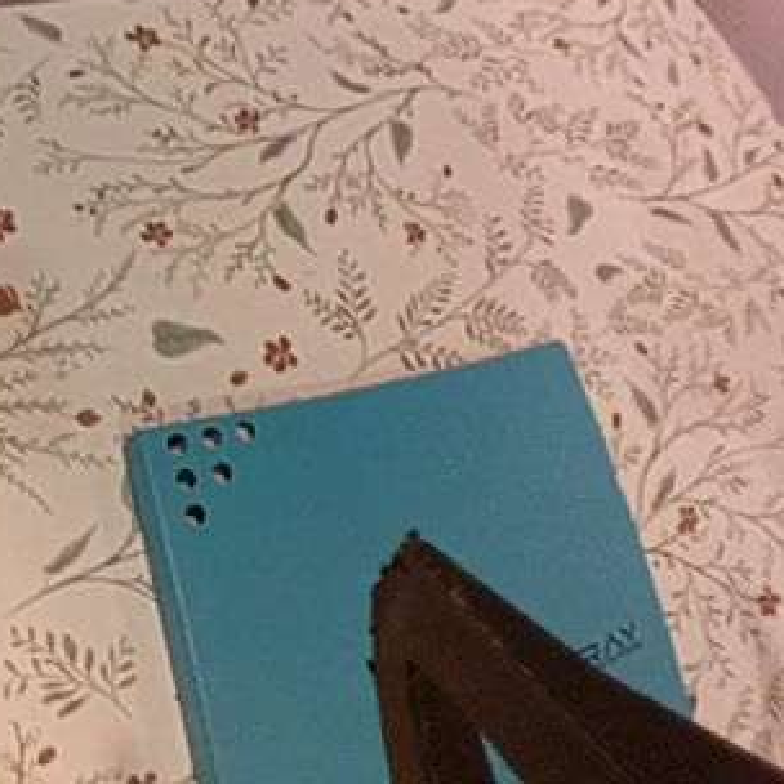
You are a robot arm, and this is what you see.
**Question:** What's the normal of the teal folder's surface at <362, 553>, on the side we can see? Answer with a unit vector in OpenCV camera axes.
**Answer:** x=0.49, y=-0.32, z=-0.81

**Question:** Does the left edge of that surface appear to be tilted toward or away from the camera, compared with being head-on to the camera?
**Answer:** Toward.

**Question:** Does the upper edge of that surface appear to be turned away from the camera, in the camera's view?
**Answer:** Yep.

